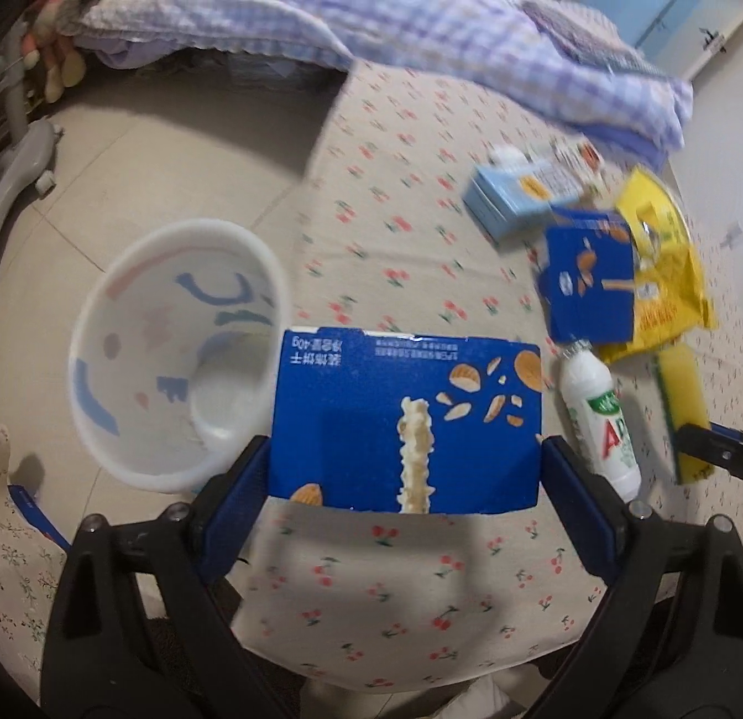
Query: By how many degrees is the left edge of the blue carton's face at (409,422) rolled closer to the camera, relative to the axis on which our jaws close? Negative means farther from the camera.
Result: 3
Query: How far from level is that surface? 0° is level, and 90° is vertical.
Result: 10 degrees
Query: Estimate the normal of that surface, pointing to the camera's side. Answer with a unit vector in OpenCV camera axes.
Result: x=-0.04, y=-0.19, z=-0.98
